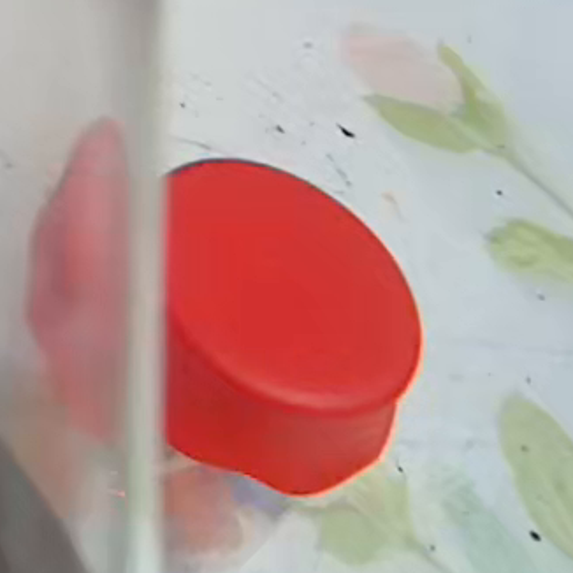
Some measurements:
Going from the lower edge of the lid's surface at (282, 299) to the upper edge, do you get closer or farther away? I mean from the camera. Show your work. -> Normal (right, down, forward): x=0.41, y=-0.50, z=-0.76
Result: Farther away
